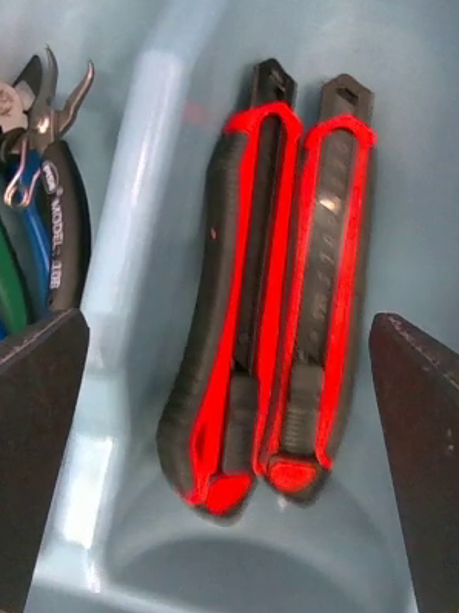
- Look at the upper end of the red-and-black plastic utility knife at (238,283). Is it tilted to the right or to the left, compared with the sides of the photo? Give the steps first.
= Ends: upper (273,59); lower (202,514)
Result: Right.
